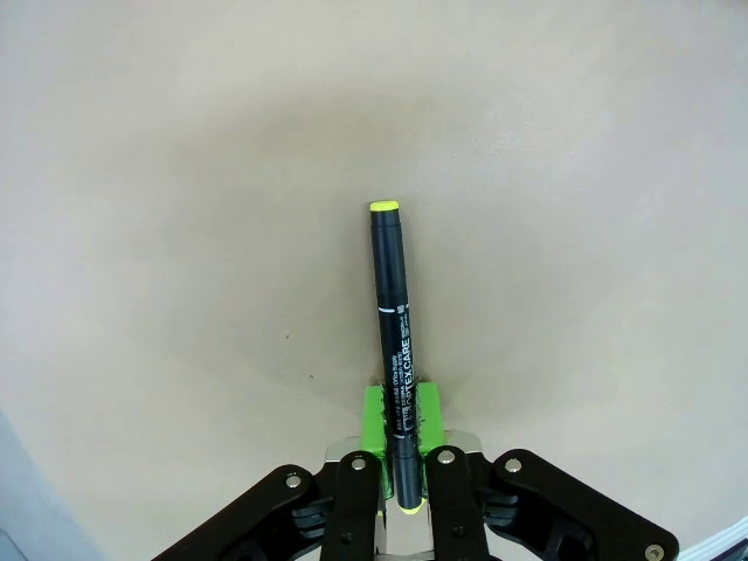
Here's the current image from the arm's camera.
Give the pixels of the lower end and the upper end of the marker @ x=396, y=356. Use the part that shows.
x=408, y=512 and x=383, y=200
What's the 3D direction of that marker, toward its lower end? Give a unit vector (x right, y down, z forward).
x=0.09, y=0.99, z=0.12
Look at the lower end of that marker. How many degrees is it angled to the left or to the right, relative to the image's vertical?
5 deg right
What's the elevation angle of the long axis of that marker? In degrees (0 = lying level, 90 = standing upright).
11 deg
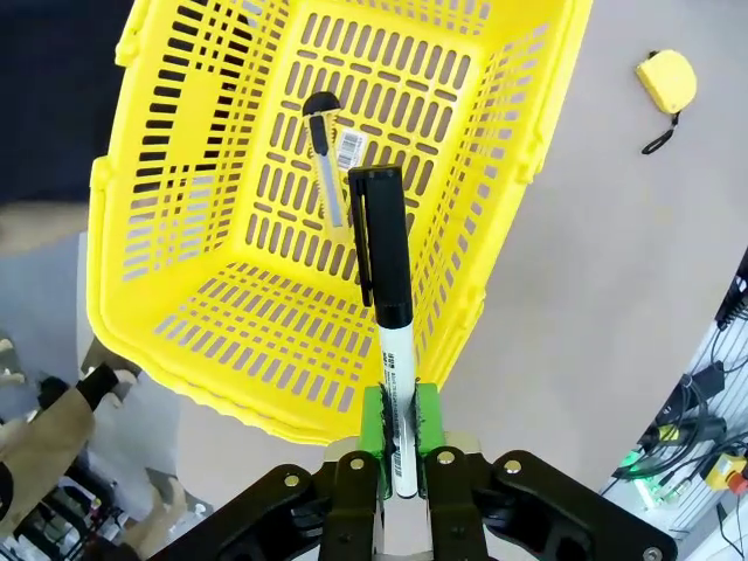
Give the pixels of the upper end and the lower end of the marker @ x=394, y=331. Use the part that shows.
x=374, y=166 and x=412, y=497
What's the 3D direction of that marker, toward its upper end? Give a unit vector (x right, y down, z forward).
x=-0.12, y=-0.94, z=-0.31
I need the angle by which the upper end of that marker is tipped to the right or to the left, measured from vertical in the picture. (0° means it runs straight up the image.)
6 deg left
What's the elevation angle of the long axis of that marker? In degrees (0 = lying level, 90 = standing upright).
1 deg
